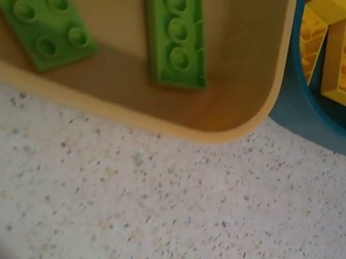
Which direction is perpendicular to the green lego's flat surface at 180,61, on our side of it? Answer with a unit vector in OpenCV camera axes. x=0.35, y=-0.16, z=-0.92
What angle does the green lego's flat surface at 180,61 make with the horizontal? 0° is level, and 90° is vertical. 4°
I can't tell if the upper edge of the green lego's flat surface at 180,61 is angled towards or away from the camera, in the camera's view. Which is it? away
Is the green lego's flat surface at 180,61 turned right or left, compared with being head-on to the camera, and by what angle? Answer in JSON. {"direction": "right", "degrees": 23}
